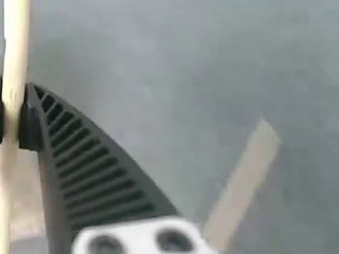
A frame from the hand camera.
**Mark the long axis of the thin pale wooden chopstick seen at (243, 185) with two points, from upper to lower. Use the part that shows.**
(275, 125) and (210, 246)

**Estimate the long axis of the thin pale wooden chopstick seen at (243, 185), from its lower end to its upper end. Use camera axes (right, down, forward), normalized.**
x=0.51, y=-0.81, z=0.27

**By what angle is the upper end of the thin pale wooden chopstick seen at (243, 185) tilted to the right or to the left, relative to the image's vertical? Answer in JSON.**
{"direction": "right", "degrees": 28}

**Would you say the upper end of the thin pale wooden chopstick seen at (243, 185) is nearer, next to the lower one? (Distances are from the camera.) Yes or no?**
No.

